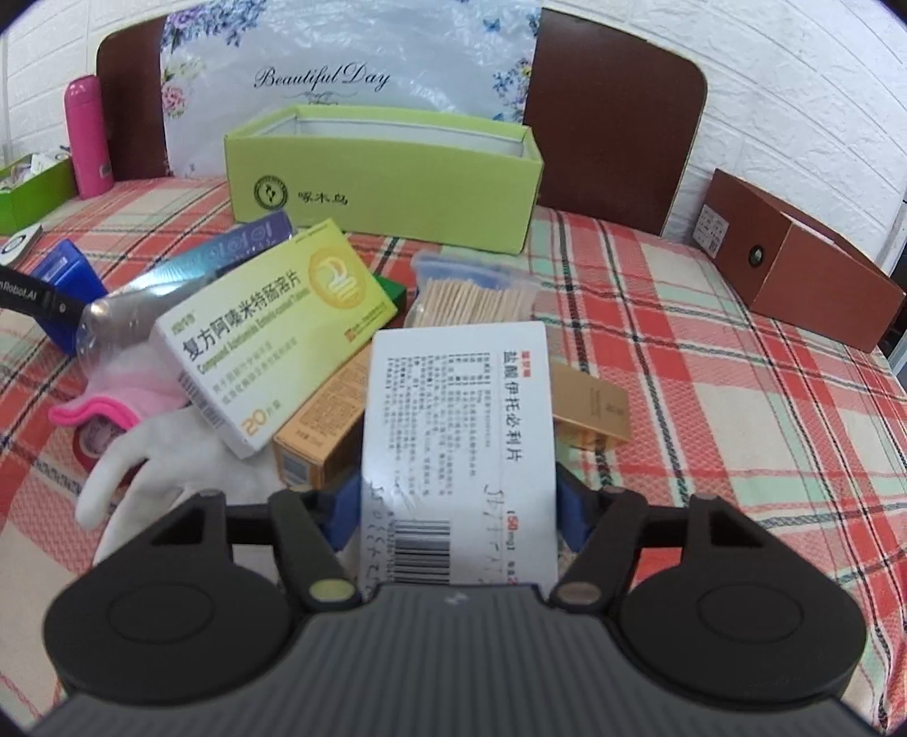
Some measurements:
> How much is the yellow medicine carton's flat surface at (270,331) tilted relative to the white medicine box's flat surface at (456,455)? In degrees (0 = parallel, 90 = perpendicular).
58°
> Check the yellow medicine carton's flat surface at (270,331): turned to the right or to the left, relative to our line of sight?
right
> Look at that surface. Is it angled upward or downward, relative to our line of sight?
up
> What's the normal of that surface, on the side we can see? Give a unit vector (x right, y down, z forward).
x=0.73, y=-0.32, z=-0.61
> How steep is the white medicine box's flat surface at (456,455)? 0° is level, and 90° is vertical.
30°
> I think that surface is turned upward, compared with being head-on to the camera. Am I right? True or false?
true
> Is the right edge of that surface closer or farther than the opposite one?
closer
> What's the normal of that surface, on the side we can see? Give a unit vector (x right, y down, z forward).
x=-0.19, y=-0.35, z=-0.92
